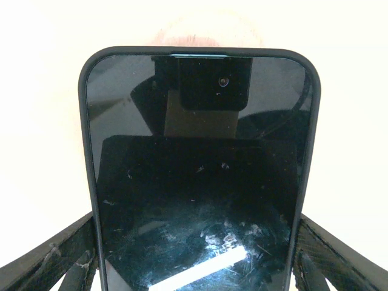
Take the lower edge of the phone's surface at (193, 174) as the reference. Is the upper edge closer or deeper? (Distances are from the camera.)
closer
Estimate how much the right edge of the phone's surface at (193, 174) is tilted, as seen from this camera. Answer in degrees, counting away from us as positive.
-1
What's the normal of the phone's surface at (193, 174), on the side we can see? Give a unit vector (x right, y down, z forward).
[-0.02, 0.25, -0.97]
